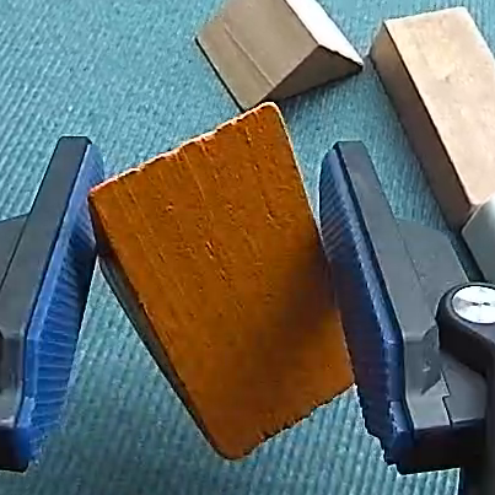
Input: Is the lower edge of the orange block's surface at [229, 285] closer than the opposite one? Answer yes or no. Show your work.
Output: Normal (right, down, forward): x=0.38, y=0.40, z=-0.83
Result: no
